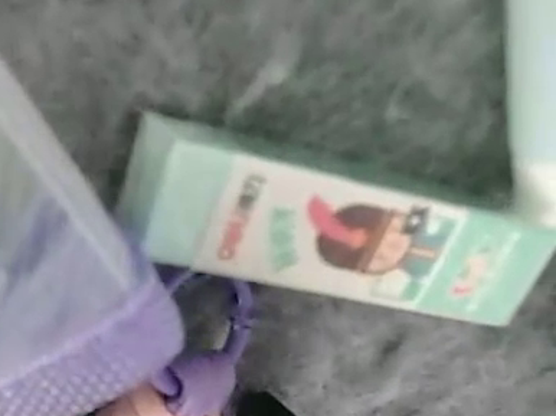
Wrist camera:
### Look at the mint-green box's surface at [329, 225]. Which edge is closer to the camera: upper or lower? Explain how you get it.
Normal (right, down, forward): x=0.30, y=0.37, z=-0.88
Result: upper

